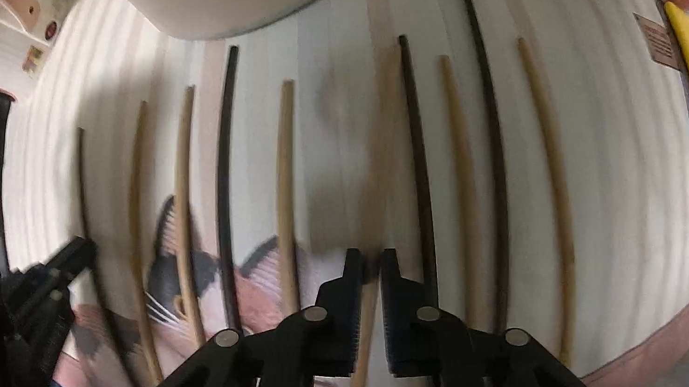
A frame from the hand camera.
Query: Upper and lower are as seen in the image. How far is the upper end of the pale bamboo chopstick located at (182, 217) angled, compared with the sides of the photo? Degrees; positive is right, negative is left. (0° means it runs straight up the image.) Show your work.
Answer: Ends: upper (191, 85); lower (199, 348)
Result: -2
